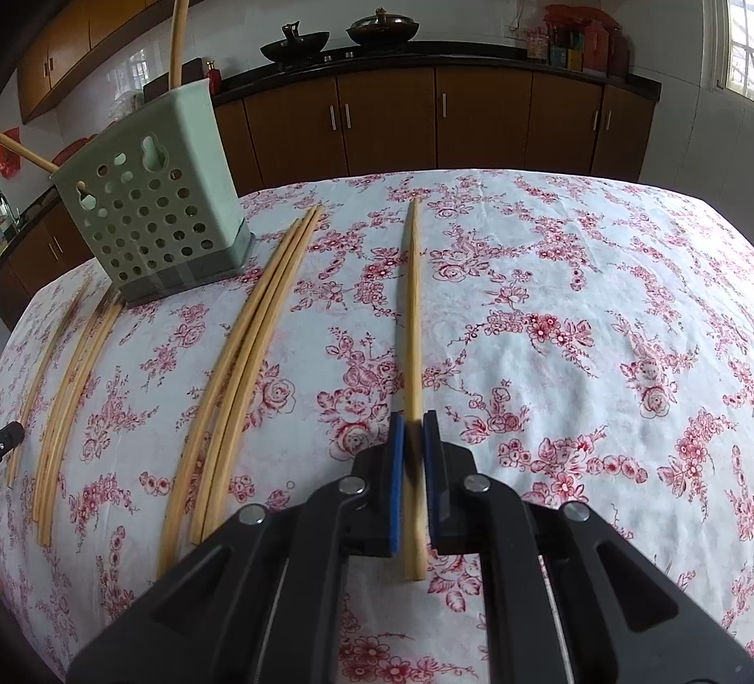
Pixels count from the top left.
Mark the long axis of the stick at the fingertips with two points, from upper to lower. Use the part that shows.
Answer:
<414, 198> and <413, 580>
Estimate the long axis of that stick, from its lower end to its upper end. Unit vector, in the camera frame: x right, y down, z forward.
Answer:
[0.07, -0.77, 0.63]
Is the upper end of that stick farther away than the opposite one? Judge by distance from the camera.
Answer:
yes
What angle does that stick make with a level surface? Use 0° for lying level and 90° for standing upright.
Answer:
0 degrees
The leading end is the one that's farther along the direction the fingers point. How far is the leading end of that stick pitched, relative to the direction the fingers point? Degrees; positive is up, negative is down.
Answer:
36
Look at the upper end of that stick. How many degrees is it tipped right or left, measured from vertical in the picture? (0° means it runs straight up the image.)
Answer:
0 degrees
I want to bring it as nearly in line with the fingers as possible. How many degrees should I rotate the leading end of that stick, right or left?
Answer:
0 degrees
